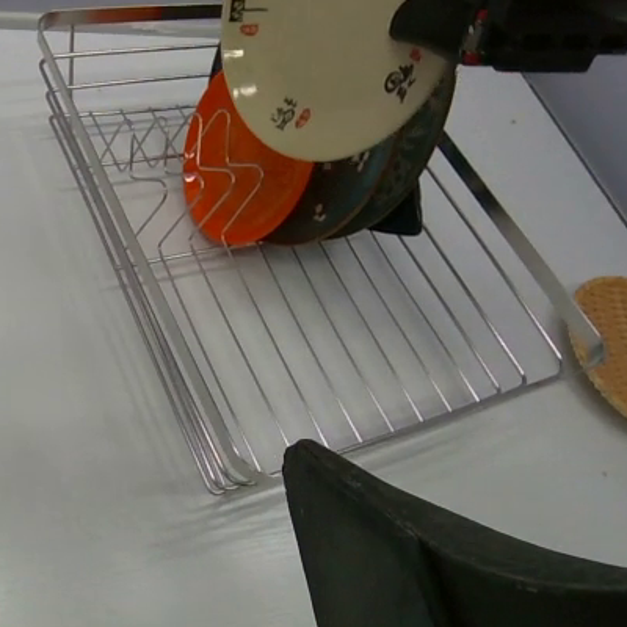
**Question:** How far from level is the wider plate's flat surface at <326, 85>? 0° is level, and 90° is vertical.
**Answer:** 73 degrees

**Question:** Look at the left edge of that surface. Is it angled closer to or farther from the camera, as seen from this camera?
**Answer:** farther

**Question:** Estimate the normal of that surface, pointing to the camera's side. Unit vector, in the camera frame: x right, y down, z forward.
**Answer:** x=-0.52, y=0.18, z=-0.83

